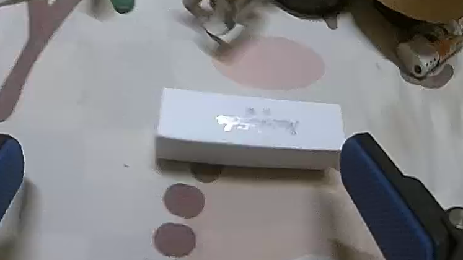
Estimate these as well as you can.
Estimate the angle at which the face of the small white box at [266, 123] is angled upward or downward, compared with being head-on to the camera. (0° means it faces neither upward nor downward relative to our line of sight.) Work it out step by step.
Normal (right, down, forward): x=0.18, y=-0.36, z=-0.92
Result: 23° up.
